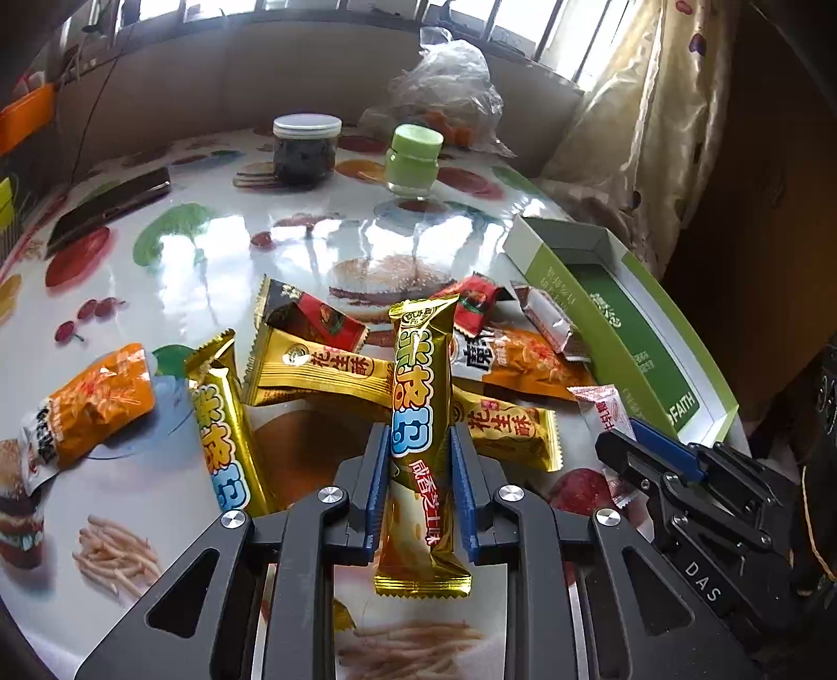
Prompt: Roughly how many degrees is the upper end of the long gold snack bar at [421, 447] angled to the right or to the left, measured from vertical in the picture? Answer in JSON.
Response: {"direction": "right", "degrees": 2}

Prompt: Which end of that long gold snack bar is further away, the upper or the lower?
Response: upper

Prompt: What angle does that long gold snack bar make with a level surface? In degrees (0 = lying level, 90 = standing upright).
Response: 6°

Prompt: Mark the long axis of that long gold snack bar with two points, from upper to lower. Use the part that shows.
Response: [424, 296] and [416, 597]

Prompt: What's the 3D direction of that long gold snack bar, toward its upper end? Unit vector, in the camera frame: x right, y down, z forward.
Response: (0.03, -0.83, 0.56)

